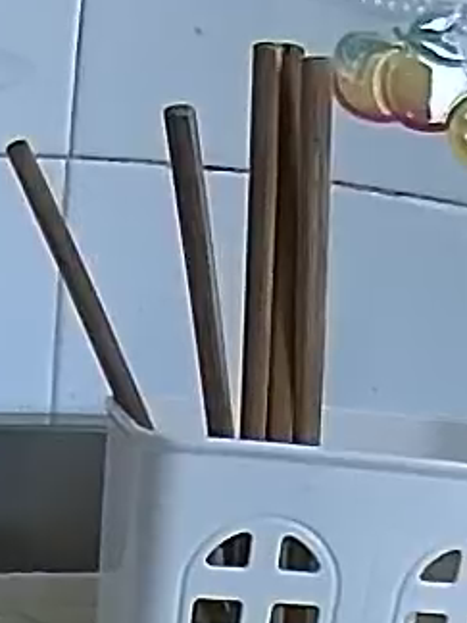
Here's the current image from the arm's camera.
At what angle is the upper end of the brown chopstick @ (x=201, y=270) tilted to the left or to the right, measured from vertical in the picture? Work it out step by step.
Ends: upper (x=178, y=104); lower (x=221, y=437)
Result: 7 degrees left
